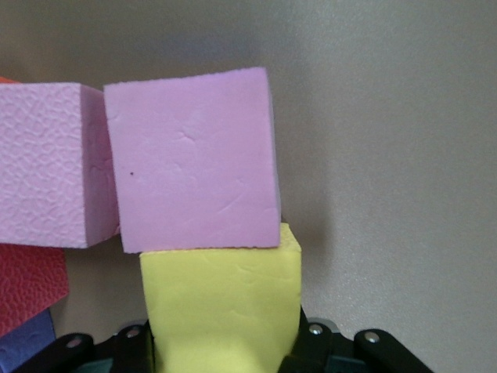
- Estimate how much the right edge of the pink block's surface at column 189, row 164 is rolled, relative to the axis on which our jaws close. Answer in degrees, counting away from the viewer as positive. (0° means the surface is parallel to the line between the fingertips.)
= -6
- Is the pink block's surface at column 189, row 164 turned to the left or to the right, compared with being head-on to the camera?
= to the left
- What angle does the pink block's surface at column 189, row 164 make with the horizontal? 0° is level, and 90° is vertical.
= 0°
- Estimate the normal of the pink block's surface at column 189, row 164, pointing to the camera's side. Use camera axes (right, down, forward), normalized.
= [-0.10, 0.07, -0.99]
